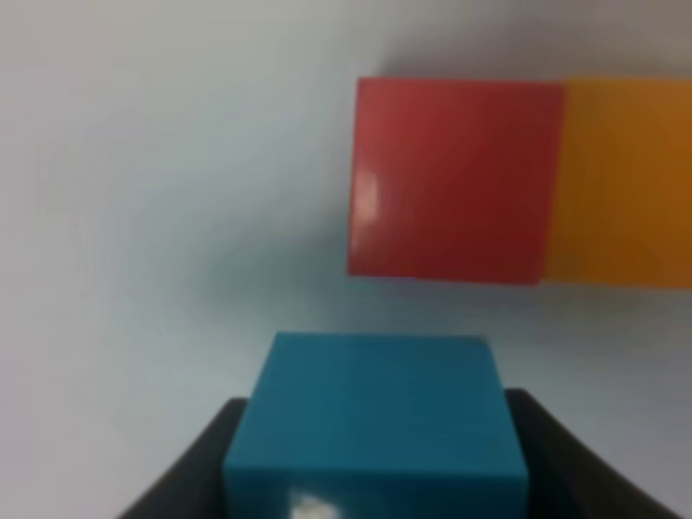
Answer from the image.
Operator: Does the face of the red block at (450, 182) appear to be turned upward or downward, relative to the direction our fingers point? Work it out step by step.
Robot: Normal (right, down, forward): [-0.12, 0.18, -0.98]
Fingers: [-0.03, -0.38, 0.92]
Result: upward
